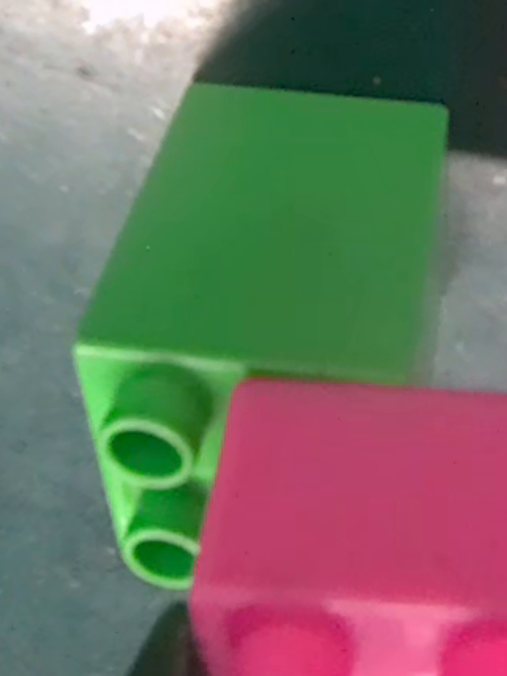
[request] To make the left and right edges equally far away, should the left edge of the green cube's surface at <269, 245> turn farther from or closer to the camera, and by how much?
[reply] turn it 1 degree closer to the camera
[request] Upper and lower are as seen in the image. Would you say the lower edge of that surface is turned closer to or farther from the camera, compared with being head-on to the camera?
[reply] closer to the camera
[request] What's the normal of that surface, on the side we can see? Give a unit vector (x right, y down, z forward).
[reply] [-0.02, -0.63, -0.78]
